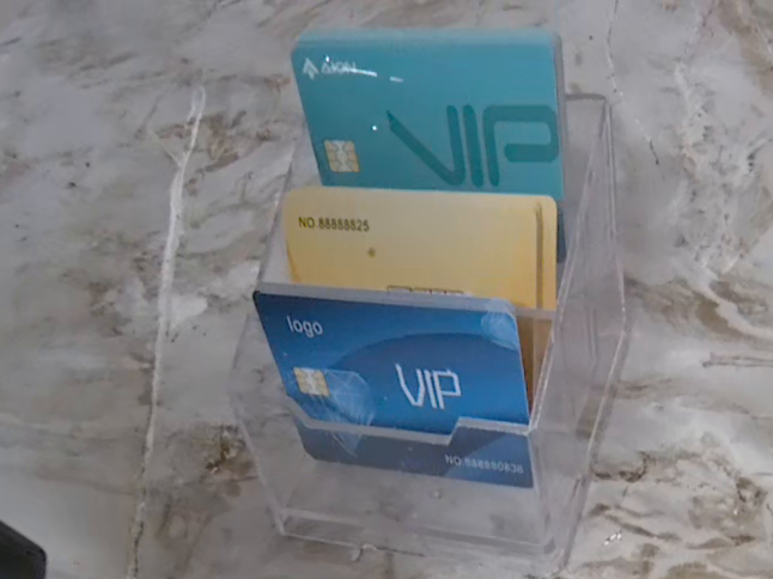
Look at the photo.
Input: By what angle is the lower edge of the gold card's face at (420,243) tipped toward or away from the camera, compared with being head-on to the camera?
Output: 7° toward the camera
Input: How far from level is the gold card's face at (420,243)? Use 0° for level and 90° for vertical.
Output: 41°
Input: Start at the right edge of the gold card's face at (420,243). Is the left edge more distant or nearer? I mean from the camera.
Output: More distant
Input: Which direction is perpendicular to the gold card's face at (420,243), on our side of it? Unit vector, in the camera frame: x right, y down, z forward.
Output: [-0.51, -0.06, -0.86]
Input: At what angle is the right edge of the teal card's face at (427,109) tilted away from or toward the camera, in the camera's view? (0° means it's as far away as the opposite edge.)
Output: 27° toward the camera
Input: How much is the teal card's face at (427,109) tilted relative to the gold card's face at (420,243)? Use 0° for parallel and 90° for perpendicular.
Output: 13°
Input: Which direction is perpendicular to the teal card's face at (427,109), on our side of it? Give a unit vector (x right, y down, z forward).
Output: [-0.50, 0.16, -0.85]
